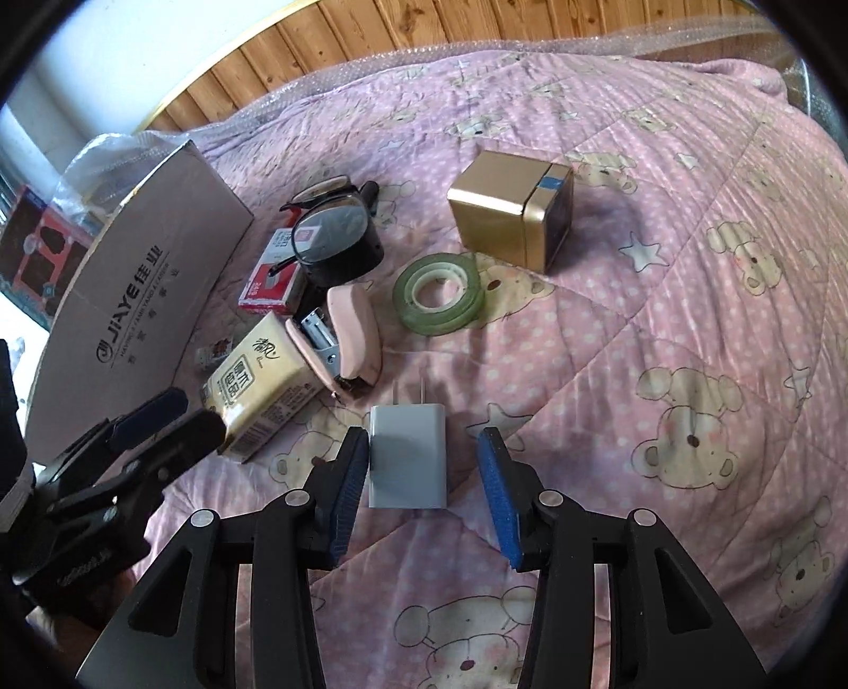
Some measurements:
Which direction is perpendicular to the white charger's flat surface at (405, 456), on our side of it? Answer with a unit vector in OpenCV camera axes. x=-0.10, y=-0.35, z=-0.93
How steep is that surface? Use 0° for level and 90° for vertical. 13 deg
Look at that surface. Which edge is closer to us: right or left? right
